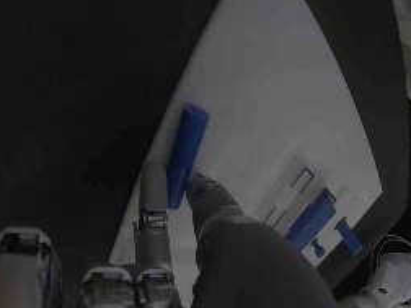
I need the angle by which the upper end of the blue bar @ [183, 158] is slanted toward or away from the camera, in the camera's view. 26 degrees toward.
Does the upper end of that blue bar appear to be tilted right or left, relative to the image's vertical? Right.
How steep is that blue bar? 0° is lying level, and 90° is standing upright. 1 degree.
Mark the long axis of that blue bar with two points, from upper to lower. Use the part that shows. [197, 106] and [170, 209]
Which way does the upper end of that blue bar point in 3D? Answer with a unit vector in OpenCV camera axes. (0.33, -0.86, -0.39)
